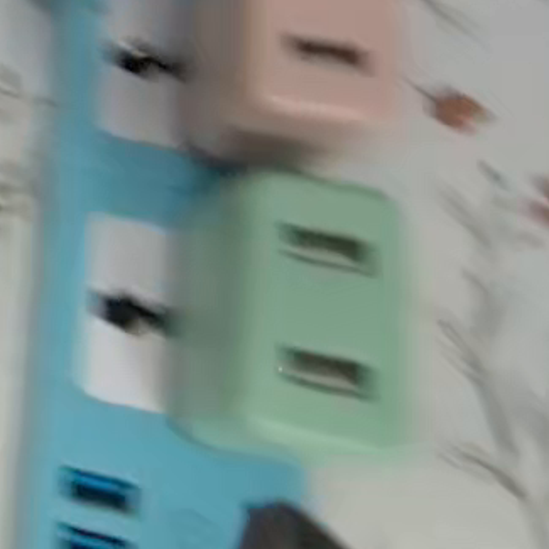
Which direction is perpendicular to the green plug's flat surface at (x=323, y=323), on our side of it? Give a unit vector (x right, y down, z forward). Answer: [0.34, -0.13, -0.93]
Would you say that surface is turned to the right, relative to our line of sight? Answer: yes
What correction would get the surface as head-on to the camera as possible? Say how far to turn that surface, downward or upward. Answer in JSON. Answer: {"turn": "down", "degrees": 7}
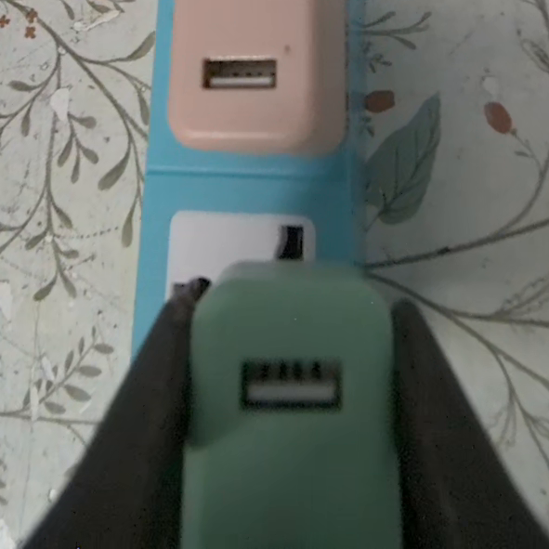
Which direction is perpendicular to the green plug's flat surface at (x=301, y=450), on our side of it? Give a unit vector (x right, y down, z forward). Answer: [-0.04, 0.13, -0.99]
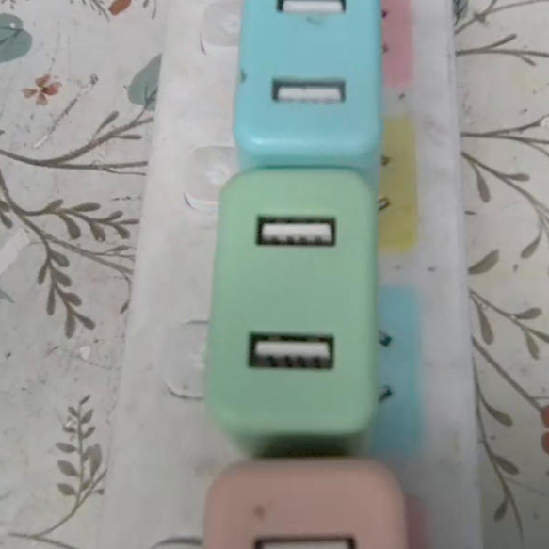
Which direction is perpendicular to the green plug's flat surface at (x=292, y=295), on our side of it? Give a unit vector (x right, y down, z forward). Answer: [-0.06, -0.42, -0.91]
